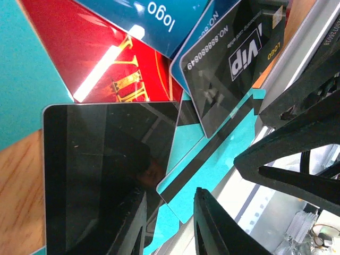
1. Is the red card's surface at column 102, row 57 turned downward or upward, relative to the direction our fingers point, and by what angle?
Down by 3°.
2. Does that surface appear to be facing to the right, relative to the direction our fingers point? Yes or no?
Yes.
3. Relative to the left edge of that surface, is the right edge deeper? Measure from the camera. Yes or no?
Yes.
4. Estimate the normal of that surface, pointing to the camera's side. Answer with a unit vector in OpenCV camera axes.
[0.64, 0.38, -0.66]
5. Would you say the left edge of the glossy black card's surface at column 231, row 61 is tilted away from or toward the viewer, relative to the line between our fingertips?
Toward.
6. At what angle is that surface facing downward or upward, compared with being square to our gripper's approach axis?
Down by 6°.
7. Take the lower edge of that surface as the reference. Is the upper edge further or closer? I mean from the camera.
Closer.
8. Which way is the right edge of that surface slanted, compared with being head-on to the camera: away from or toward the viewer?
Away.
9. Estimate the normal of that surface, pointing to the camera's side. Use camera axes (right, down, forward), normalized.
[0.67, 0.40, -0.63]
